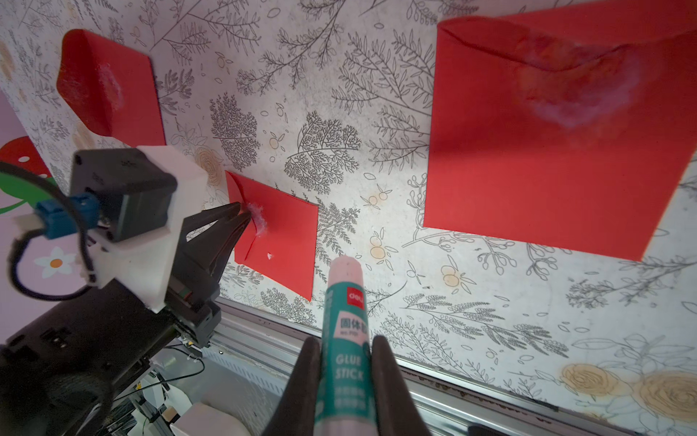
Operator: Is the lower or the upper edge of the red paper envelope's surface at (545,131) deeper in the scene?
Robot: The lower edge
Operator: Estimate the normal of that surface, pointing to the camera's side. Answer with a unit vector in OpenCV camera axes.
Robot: (-0.44, 0.41, -0.80)
